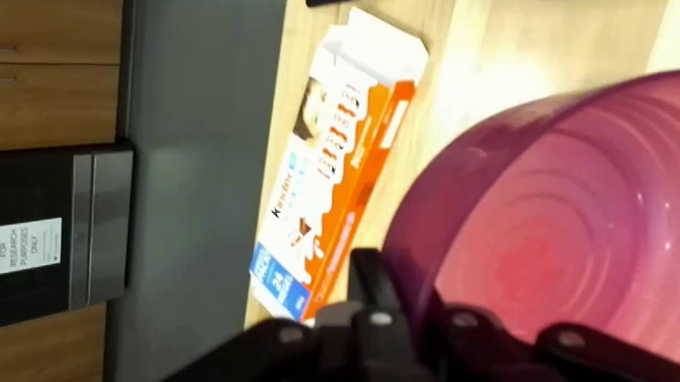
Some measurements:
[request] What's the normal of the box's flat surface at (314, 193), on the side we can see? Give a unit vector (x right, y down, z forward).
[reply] [-0.70, 0.14, -0.71]
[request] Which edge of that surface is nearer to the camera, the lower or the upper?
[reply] upper
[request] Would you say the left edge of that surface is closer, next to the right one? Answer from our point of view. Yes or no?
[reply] no
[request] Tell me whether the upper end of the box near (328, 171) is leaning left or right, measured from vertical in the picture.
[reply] right
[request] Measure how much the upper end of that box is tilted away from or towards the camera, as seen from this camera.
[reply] towards by 27 degrees
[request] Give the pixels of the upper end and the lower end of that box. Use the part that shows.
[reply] (383, 18) and (276, 316)
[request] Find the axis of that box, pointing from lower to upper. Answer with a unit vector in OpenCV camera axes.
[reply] [0.31, -0.84, -0.45]
